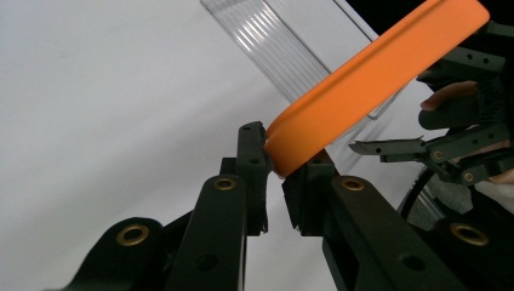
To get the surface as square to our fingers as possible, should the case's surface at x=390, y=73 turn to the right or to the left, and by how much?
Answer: Turn it 1° right.
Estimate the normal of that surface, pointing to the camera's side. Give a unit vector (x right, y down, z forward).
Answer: (-0.02, 0.10, -0.99)
